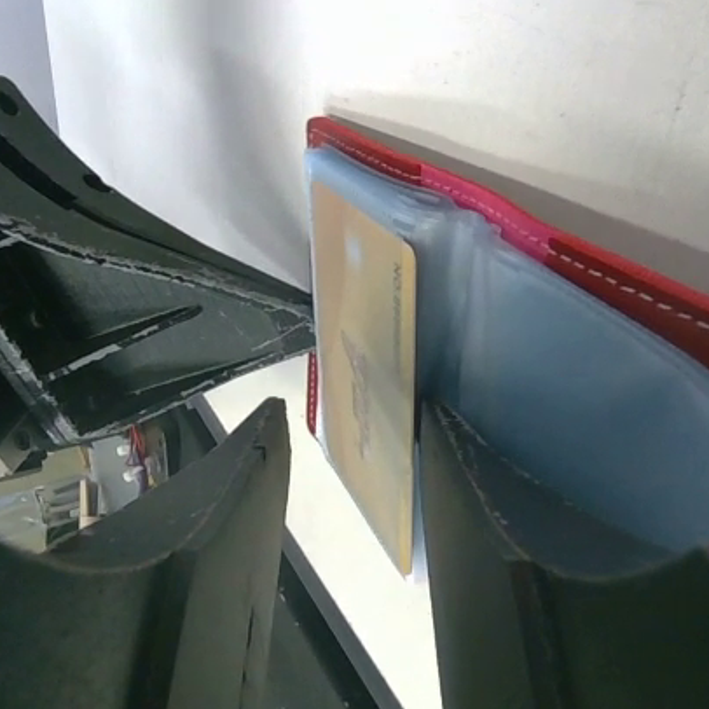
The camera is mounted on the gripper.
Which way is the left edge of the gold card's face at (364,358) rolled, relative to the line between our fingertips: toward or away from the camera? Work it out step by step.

Normal (right, down, forward): x=-0.90, y=0.21, z=-0.38
Line between the fingertips: x=1.00, y=0.00, z=-0.01
Result: Away.

